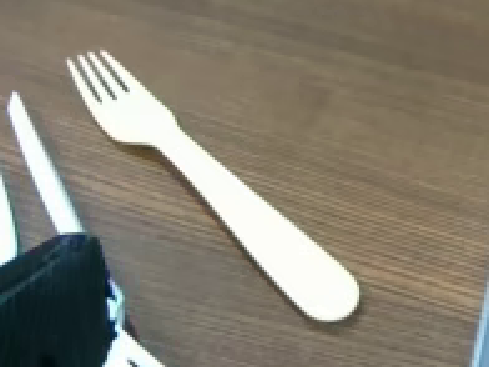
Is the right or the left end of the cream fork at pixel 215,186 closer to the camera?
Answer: The right end.
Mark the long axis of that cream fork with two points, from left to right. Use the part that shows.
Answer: 73,56 and 352,311
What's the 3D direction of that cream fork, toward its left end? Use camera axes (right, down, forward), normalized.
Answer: (-0.63, -0.58, 0.52)
